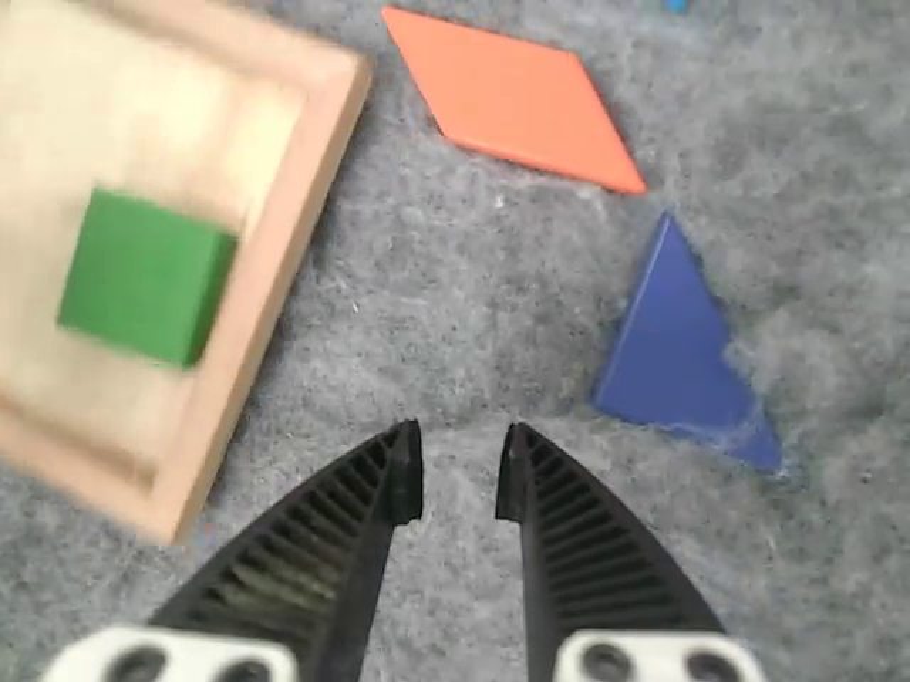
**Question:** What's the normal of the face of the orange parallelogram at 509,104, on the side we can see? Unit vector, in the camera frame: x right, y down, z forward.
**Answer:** x=-0.15, y=0.09, z=-0.98

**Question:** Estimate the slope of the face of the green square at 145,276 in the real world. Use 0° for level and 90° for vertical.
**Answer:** 2 degrees.

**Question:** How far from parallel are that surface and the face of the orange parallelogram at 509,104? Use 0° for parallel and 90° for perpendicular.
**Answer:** 2 degrees.

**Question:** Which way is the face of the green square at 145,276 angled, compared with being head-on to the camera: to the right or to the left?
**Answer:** To the left.

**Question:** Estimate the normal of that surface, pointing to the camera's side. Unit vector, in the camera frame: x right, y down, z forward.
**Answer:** x=-0.16, y=0.05, z=-0.99

